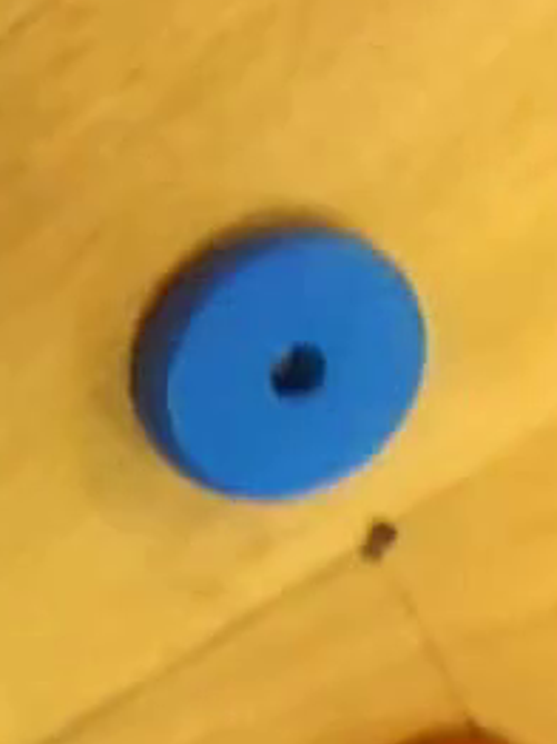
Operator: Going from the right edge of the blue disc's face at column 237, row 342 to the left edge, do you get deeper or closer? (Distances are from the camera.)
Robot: closer
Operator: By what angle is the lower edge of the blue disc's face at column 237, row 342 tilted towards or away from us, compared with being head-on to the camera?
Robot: 12 degrees away
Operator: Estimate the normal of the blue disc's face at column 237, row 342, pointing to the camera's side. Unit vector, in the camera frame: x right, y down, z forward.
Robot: x=0.45, y=0.20, z=-0.87
